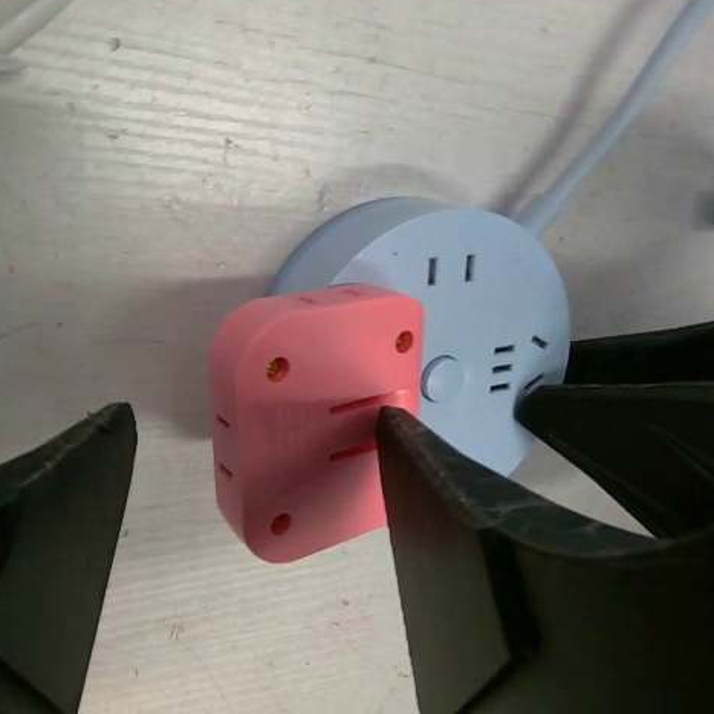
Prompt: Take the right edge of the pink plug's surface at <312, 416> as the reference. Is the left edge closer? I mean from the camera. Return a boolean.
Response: True

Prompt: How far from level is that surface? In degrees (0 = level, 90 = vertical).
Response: 6 deg

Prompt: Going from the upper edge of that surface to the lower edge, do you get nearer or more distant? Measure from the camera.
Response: More distant

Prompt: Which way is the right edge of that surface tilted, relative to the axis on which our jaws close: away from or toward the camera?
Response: Away

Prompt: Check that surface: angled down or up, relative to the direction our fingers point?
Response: Up

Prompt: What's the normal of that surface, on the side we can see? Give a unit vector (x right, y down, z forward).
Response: x=0.57, y=0.29, z=-0.77

